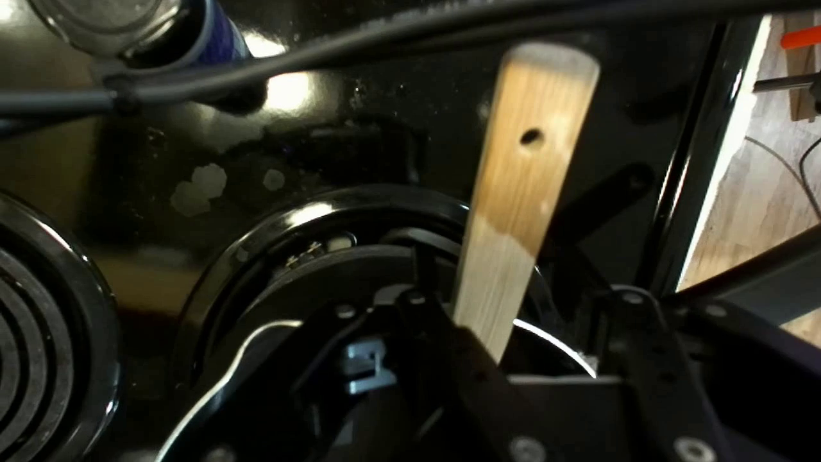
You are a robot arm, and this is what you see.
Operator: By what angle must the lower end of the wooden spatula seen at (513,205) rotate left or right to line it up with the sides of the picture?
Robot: Turn it 14° right.
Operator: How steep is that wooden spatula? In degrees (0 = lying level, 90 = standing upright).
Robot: 22°.
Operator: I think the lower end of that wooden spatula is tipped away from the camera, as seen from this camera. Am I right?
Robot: Yes.
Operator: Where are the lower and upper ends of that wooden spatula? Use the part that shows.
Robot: (474,355) and (554,44)
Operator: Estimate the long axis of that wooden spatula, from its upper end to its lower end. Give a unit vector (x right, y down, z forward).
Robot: x=-0.12, y=0.86, z=0.50
